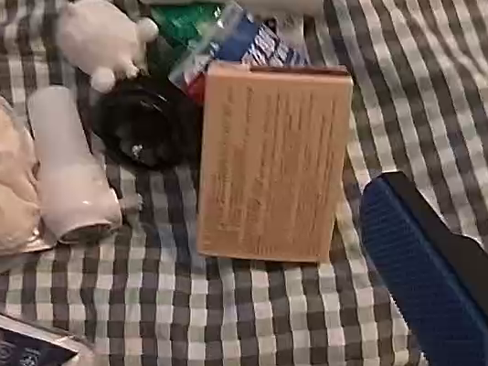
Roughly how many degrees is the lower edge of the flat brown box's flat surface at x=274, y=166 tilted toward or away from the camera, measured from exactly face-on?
23 degrees away from the camera
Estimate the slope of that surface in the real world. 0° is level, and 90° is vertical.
37 degrees
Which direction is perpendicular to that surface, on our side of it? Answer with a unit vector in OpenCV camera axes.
(-0.04, 0.41, -0.91)
